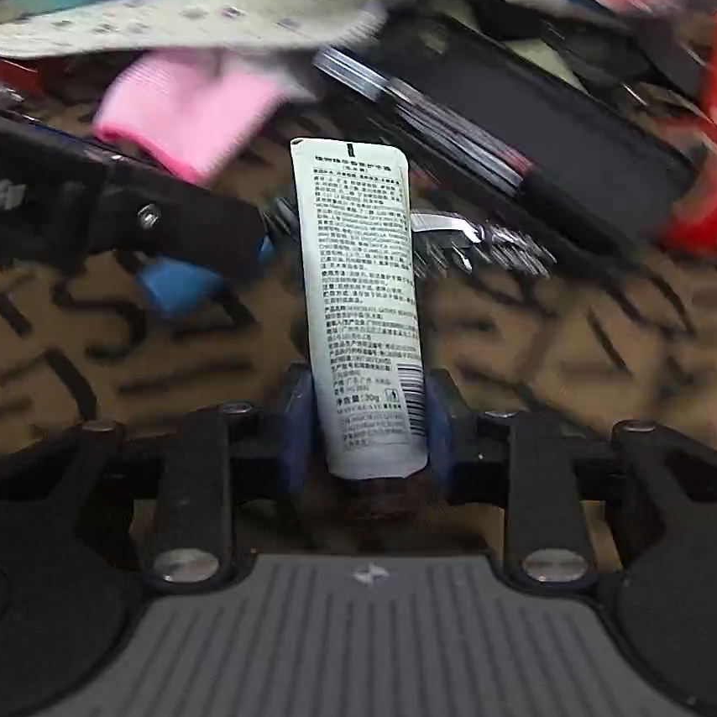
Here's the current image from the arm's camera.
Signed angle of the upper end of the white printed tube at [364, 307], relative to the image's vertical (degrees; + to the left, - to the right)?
3
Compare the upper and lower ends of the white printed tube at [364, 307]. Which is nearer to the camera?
lower
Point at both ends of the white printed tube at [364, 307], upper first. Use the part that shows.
[354, 134] and [375, 479]
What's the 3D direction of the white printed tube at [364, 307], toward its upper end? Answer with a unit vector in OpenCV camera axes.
x=-0.05, y=-0.97, z=0.24
